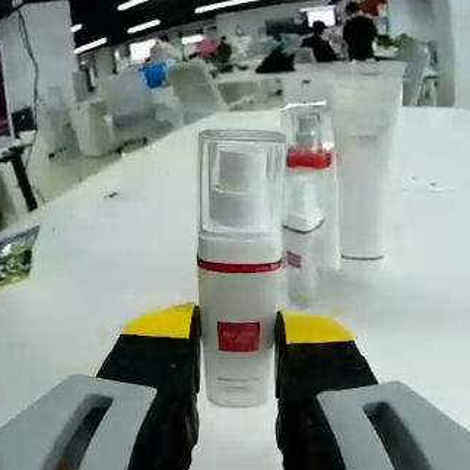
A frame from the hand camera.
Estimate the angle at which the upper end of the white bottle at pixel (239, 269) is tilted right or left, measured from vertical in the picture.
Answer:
1° right.
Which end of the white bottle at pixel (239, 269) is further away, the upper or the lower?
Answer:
The lower end.
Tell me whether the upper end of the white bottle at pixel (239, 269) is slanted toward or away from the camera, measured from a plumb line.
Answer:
Away from the camera.
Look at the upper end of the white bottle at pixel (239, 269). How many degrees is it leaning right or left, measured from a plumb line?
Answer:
10° right.
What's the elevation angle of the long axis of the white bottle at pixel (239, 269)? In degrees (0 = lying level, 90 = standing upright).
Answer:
75°.
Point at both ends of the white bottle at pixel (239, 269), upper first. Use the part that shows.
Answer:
(241, 130) and (236, 406)
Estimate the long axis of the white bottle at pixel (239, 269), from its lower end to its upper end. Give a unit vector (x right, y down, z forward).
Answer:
(0.01, -0.93, -0.36)
